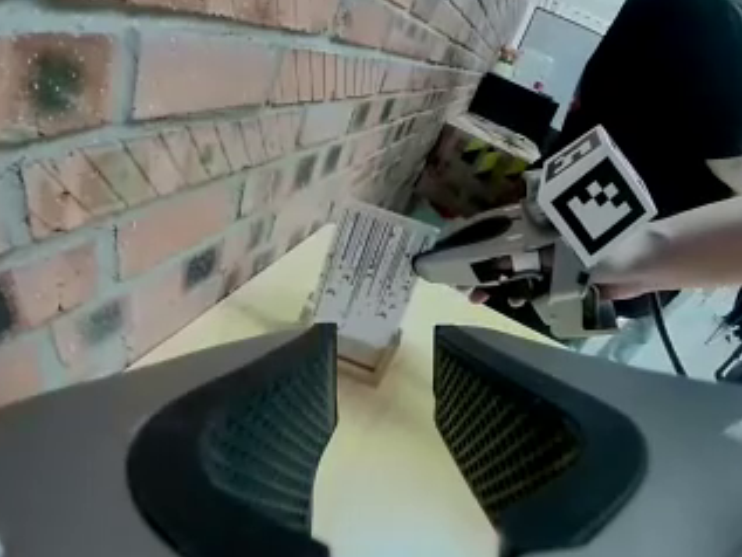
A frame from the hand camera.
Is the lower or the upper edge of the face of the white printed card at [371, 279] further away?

Lower.

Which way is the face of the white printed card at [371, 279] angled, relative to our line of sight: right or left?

Left.

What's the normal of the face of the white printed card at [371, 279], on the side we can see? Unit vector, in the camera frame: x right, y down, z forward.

x=-0.14, y=0.45, z=-0.88

